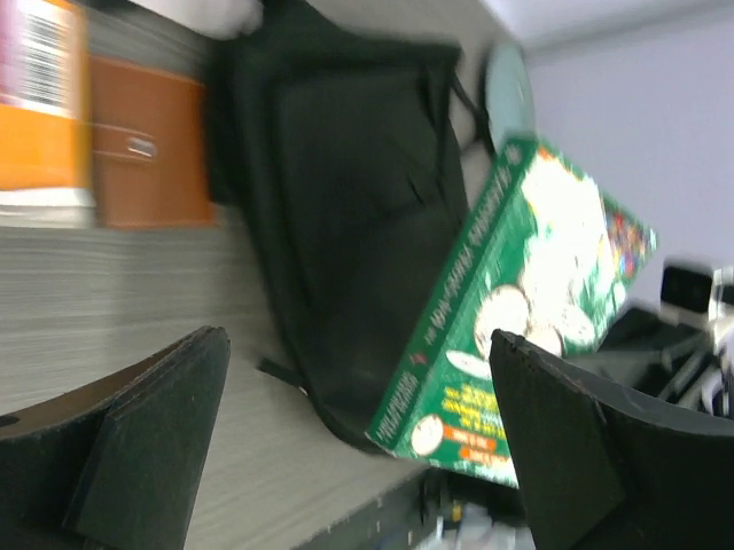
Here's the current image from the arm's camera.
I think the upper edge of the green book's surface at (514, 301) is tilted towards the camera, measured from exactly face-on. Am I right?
Yes
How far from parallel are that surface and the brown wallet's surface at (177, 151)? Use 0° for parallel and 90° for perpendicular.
27°
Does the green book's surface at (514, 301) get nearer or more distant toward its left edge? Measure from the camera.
Nearer
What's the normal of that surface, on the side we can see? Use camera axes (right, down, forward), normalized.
x=0.41, y=0.18, z=-0.89
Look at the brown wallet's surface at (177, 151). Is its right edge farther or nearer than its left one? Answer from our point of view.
Farther
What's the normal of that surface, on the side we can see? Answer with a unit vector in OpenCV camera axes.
x=0.77, y=0.05, z=-0.63
